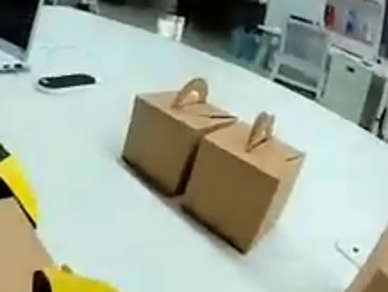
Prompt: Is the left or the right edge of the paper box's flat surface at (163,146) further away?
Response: the left edge

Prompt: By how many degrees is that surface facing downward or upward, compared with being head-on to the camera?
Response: downward by 11 deg

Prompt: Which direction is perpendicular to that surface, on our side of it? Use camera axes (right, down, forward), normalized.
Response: x=-0.59, y=0.14, z=-0.80

